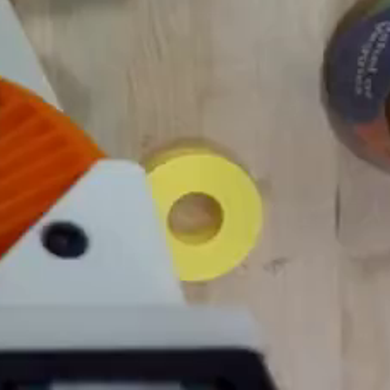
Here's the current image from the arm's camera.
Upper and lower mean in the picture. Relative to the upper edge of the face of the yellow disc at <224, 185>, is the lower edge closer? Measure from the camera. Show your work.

Normal (right, down, forward): (0.34, 0.32, -0.88)
Result: no

